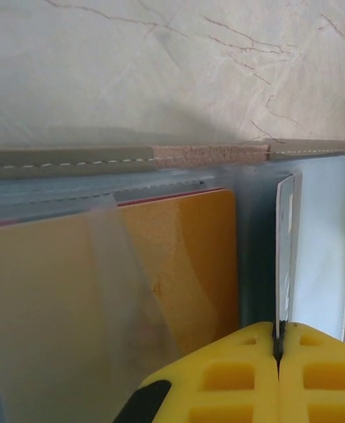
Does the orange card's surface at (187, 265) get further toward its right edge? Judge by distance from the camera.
Yes
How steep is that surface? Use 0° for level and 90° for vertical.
2 deg
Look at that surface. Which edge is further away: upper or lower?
Lower
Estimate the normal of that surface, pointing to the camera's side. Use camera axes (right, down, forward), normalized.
x=0.54, y=0.16, z=-0.83
